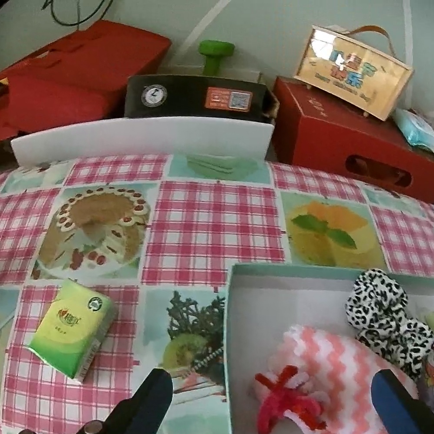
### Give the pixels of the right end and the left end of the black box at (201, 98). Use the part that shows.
(277, 105) and (124, 101)

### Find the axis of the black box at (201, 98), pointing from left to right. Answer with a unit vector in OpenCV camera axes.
[0.99, -0.01, 0.15]

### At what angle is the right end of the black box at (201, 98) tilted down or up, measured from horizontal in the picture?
down by 1 deg

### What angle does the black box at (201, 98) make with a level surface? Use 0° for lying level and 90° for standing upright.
1 deg

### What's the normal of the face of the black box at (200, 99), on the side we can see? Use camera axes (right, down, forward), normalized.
[0.14, 0.44, -0.89]

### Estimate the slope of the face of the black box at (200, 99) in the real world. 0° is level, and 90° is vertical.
69 deg

